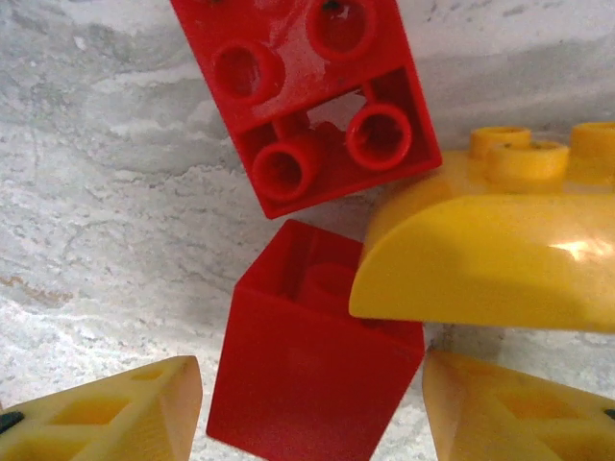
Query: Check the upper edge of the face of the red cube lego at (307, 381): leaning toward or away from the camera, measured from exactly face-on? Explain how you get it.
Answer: Normal (right, down, forward): x=-0.22, y=0.34, z=-0.91
Result: Toward
